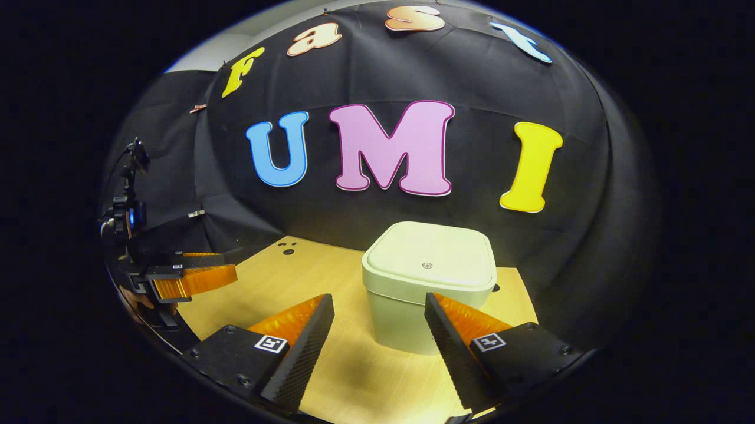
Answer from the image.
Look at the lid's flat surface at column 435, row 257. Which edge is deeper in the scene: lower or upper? The upper edge.
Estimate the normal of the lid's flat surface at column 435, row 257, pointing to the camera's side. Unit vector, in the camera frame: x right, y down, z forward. (-0.02, -0.94, -0.35)
